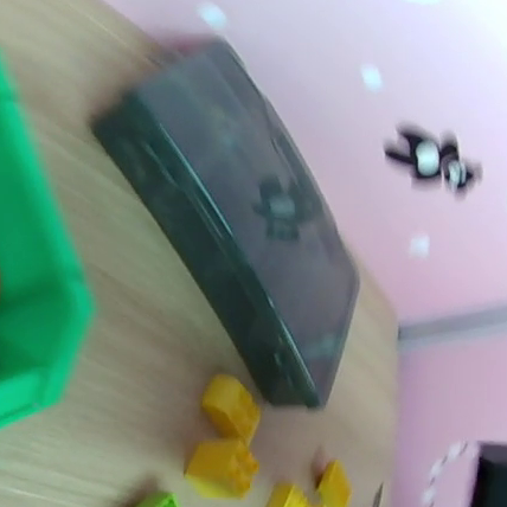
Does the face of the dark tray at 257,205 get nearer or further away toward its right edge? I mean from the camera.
further away

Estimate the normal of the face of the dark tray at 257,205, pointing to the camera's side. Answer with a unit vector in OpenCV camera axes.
(0.82, -0.25, -0.51)

